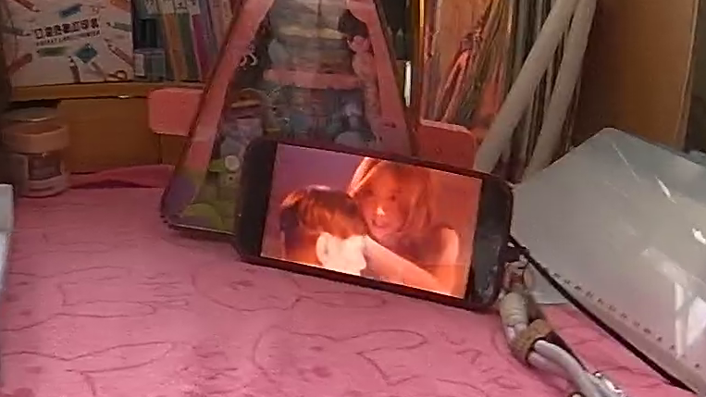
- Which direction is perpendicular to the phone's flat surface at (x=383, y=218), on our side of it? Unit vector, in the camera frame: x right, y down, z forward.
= (-0.13, -0.15, -0.98)
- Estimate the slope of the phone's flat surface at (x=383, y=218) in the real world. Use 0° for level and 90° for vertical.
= 70°
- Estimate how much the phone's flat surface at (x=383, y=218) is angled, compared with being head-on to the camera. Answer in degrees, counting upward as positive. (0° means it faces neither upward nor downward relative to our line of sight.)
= 7
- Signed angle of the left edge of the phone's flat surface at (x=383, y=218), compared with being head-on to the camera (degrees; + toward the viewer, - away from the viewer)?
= -5
